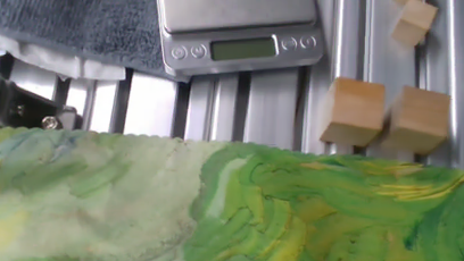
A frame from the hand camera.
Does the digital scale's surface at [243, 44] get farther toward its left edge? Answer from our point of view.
No
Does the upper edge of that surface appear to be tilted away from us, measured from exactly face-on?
Yes
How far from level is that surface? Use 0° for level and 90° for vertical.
14 deg
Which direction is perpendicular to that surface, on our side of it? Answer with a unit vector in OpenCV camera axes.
[0.11, -0.18, -0.98]
